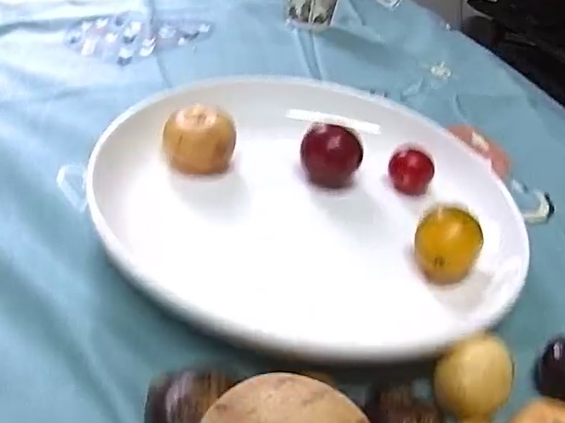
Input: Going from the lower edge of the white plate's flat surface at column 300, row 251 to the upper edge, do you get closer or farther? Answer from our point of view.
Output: Farther
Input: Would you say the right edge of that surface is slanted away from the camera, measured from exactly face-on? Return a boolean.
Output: True
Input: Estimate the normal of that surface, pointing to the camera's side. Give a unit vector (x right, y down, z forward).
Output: [0.15, -0.78, -0.61]
